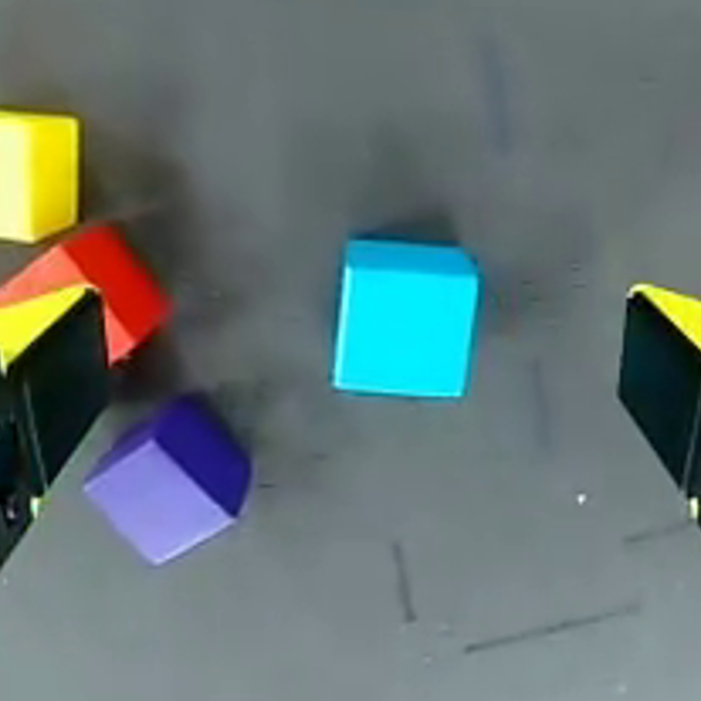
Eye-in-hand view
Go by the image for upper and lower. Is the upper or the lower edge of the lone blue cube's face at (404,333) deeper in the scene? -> Lower.
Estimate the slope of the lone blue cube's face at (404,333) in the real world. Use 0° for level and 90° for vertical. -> 1°.
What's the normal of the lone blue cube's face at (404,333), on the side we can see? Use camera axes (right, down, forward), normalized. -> x=-0.03, y=0.37, z=-0.93
